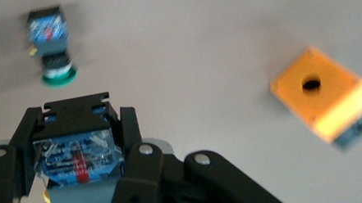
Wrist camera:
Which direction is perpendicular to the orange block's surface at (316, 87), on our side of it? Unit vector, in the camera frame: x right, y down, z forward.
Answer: [-0.65, -0.40, -0.64]
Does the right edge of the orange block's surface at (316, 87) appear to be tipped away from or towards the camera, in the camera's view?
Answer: Towards.
